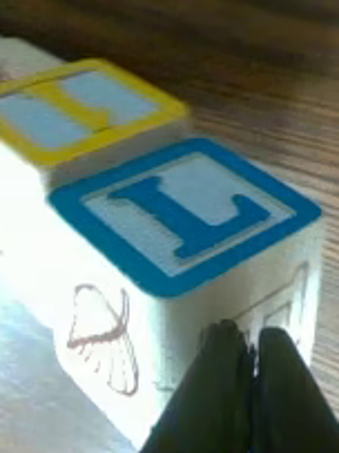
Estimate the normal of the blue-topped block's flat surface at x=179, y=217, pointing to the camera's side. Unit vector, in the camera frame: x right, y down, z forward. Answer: x=-0.01, y=-0.77, z=-0.63
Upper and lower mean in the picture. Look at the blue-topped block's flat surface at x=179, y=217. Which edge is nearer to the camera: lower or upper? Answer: lower
